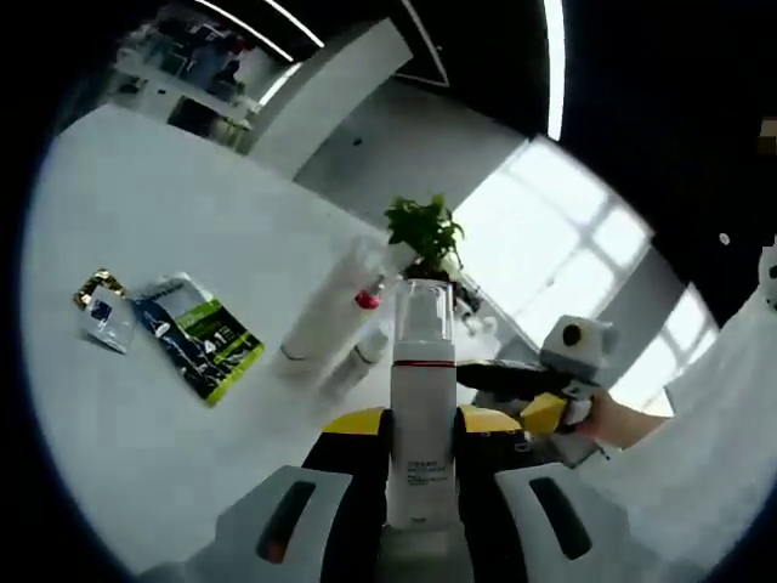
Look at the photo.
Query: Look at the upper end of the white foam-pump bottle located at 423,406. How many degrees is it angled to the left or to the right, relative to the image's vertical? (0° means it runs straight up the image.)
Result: 0°
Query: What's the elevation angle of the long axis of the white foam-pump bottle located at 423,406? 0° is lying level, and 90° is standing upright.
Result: 36°
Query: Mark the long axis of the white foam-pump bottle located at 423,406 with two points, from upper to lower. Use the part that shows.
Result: 423,279 and 421,529
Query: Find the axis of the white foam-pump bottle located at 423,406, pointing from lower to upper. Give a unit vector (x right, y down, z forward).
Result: x=0.04, y=-0.93, z=0.38
